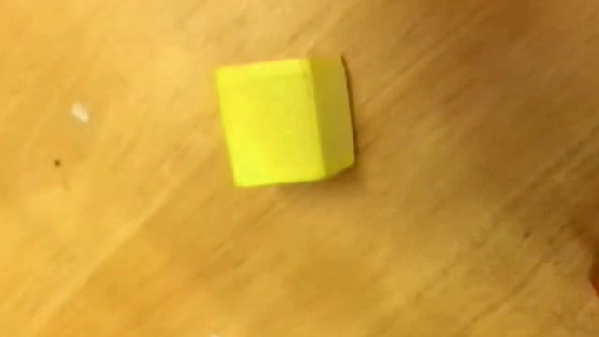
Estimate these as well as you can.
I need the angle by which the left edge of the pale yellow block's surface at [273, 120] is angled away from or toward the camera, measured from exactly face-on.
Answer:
14° away from the camera
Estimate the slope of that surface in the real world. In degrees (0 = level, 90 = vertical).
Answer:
2°
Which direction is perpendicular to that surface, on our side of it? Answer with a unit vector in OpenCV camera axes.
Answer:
(-0.21, 0.19, -0.96)
